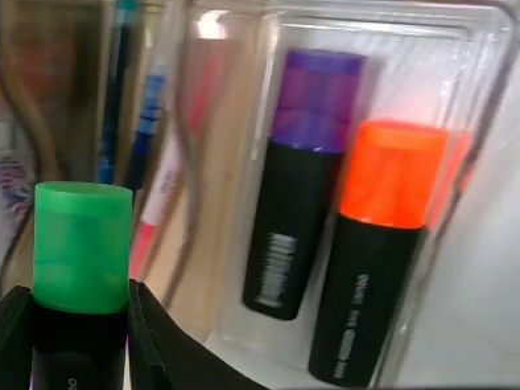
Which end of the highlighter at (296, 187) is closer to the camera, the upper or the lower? Upper.
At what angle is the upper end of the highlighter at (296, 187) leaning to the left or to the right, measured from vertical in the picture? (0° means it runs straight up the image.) Right by 13 degrees.
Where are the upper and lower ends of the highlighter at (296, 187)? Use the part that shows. (328, 50) and (266, 315)
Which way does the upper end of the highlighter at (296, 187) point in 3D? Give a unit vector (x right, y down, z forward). x=0.17, y=-0.91, z=-0.37
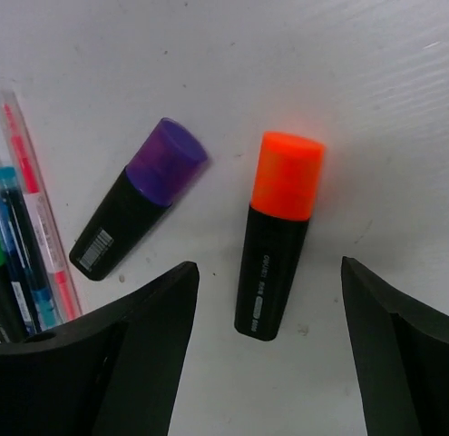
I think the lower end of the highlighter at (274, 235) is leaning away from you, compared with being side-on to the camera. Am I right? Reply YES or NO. YES
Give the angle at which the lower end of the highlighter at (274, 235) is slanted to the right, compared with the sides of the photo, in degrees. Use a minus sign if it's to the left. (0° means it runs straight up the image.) -11
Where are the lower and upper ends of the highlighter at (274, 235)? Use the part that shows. (253, 338) and (294, 135)
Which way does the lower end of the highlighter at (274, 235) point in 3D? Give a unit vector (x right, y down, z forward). x=-0.11, y=0.88, z=0.47
